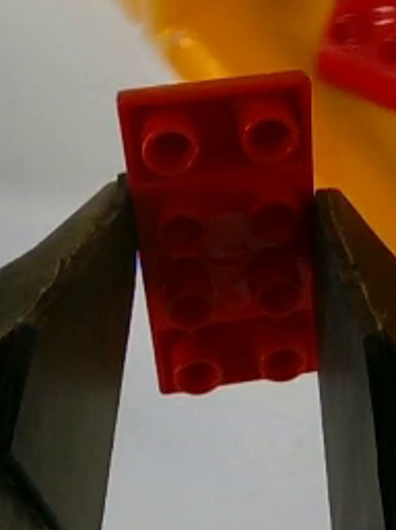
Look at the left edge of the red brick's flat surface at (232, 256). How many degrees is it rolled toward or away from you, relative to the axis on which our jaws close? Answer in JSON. {"direction": "toward", "degrees": 5}
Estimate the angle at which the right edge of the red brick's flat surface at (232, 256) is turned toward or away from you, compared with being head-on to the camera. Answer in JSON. {"direction": "away", "degrees": 3}
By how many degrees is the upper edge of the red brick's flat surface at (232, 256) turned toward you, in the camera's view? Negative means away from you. 32
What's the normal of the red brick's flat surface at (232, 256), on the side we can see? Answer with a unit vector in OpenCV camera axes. [0.01, 0.53, -0.85]
